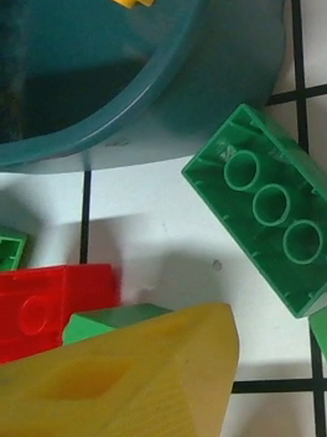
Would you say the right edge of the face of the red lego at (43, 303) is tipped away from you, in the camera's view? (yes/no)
no
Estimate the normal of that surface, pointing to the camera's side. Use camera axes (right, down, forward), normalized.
x=-0.68, y=0.04, z=-0.74
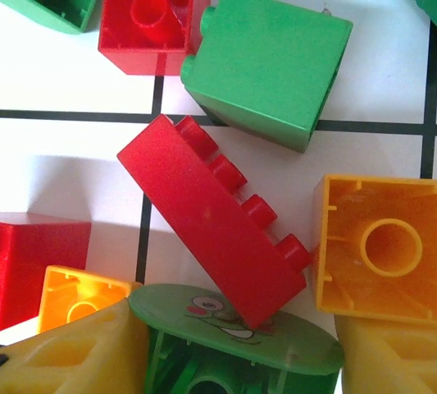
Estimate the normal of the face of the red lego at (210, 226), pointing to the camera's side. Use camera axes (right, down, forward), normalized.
x=-0.21, y=-0.05, z=-0.98
